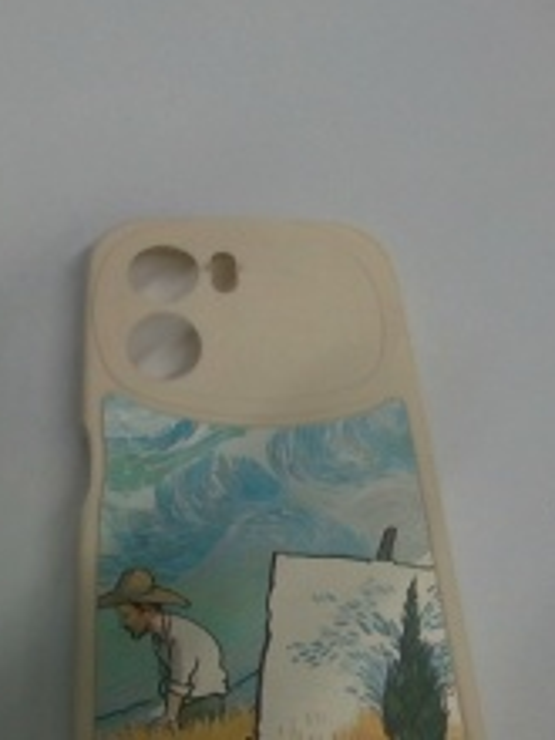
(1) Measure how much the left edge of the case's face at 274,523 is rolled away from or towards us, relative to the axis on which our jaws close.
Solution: 4 degrees towards us
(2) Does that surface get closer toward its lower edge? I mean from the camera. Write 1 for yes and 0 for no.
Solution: 1
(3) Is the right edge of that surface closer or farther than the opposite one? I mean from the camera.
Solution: farther
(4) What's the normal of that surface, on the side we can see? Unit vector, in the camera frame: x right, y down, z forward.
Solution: [0.22, -0.45, -0.87]
